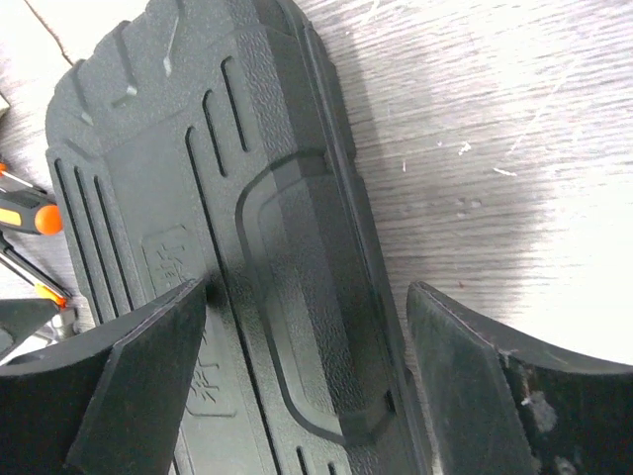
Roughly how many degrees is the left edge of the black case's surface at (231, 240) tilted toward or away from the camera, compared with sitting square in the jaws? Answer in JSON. {"direction": "away", "degrees": 28}
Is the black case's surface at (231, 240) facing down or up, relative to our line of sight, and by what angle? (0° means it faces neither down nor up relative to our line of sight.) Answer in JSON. {"direction": "down", "degrees": 12}
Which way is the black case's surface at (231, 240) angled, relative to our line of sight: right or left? left
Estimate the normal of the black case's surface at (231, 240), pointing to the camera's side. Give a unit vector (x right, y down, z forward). [-0.46, 0.15, -0.87]
